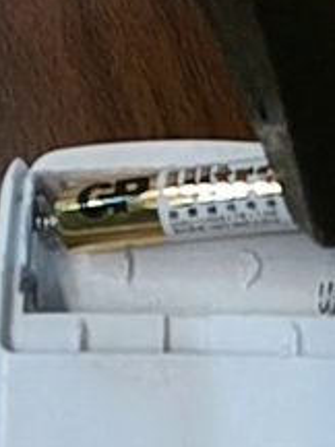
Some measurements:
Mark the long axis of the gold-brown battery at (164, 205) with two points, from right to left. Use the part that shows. (293, 197) and (35, 219)
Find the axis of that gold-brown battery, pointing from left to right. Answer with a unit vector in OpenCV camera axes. (0.98, -0.08, -0.17)
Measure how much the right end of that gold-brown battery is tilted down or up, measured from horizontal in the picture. 5 degrees up.
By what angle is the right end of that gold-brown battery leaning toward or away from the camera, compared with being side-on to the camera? 10 degrees toward.
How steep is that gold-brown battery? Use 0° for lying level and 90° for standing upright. 7 degrees.
